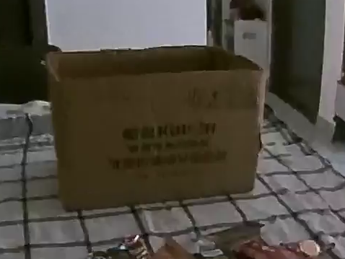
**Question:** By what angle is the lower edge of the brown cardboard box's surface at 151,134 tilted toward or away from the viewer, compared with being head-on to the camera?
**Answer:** 23° away from the viewer

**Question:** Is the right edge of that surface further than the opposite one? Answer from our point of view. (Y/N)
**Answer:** Y

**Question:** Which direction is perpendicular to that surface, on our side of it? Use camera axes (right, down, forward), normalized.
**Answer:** [0.28, 0.37, -0.89]

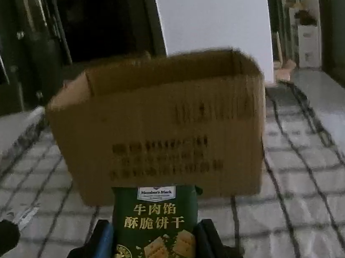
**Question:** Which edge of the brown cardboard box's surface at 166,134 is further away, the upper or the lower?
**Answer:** the lower edge

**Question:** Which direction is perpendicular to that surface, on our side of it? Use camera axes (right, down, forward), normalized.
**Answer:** [-0.04, 0.50, -0.87]

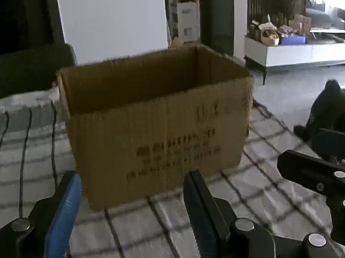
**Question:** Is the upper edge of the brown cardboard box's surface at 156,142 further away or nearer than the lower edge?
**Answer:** nearer

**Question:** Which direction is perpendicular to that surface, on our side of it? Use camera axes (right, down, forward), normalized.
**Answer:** [0.41, 0.54, -0.73]

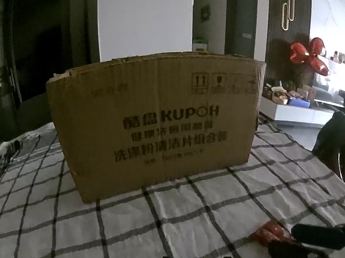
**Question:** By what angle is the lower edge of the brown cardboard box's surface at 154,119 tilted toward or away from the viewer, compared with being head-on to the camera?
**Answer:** 21° away from the viewer

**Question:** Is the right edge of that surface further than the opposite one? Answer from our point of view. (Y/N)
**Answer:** Y

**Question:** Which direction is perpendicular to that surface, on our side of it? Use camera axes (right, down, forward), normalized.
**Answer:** [0.31, 0.39, -0.87]

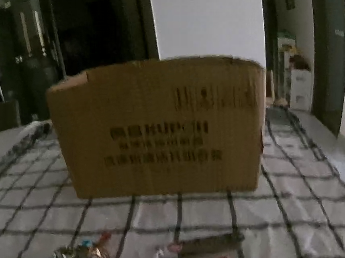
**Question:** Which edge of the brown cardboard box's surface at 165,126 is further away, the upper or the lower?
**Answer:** the lower edge

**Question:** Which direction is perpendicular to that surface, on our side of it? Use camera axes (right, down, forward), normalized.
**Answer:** [-0.03, 0.39, -0.92]

